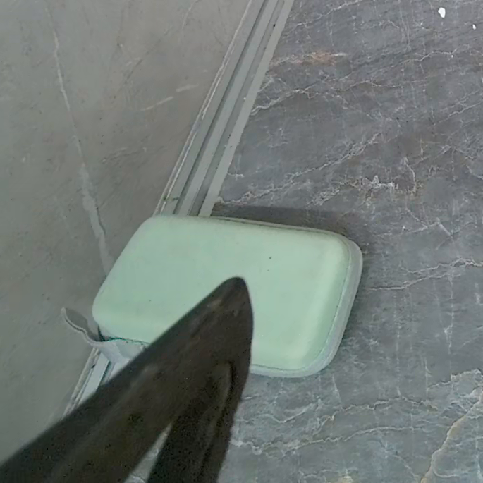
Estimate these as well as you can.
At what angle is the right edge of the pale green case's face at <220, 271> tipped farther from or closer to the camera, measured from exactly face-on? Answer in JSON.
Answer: {"direction": "closer", "degrees": 37}
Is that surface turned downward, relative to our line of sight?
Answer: No.
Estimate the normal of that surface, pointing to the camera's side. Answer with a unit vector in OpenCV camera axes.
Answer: (-0.55, -0.33, -0.77)
